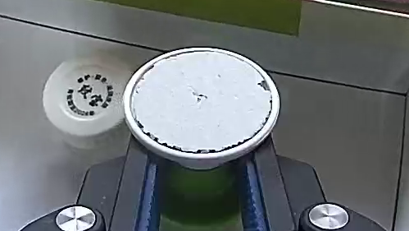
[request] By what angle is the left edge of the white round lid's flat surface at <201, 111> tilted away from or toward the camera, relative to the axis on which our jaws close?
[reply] 3° away.
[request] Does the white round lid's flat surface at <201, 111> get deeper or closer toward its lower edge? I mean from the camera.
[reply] Closer.
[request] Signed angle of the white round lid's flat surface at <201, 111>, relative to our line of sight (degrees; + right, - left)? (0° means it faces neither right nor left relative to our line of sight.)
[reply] -2
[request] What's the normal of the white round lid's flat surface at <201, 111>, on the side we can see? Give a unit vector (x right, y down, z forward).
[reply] [-0.03, -0.59, -0.80]
